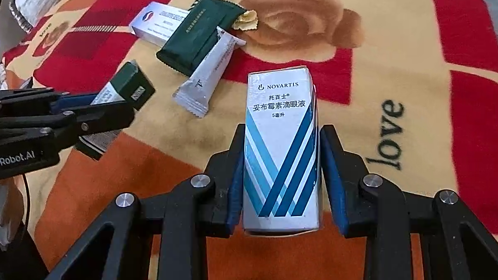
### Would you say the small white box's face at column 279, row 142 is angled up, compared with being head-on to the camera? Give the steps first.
Normal (right, down, forward): x=-0.33, y=-0.31, z=-0.89
Result: Yes

